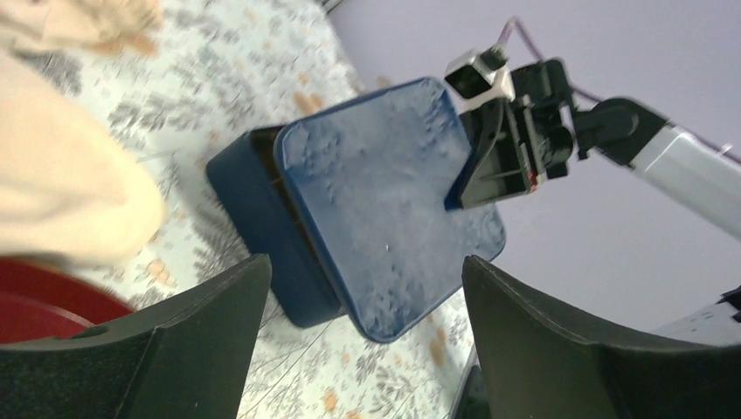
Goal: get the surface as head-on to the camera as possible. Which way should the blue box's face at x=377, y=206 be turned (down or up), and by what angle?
Turn it 8 deg down
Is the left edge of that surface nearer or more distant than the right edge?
Nearer
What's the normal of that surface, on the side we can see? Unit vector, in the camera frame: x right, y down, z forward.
x=0.54, y=-0.11, z=-0.83
